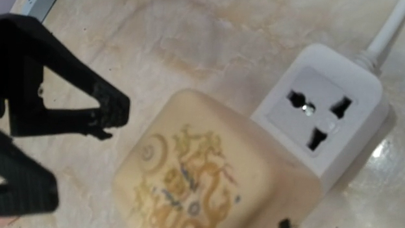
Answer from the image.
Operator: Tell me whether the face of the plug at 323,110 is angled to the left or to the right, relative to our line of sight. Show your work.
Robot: Normal (right, down, forward): (-0.56, -0.27, -0.78)
Result: Left
